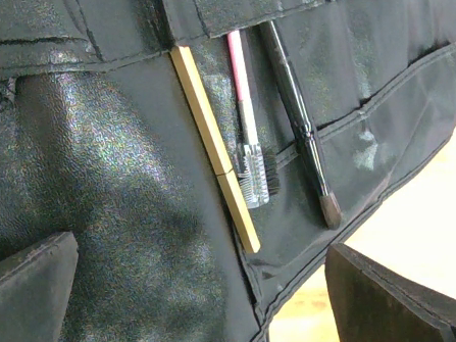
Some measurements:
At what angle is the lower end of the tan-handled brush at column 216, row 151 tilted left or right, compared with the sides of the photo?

20 degrees right

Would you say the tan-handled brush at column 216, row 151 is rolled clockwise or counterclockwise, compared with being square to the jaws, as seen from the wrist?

counterclockwise

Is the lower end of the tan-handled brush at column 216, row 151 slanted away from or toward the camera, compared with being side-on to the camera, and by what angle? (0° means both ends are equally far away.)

12 degrees away

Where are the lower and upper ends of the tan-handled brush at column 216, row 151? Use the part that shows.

column 254, row 252 and column 177, row 45

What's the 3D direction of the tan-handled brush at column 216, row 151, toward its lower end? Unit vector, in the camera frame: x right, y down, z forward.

(0.34, 0.91, 0.24)

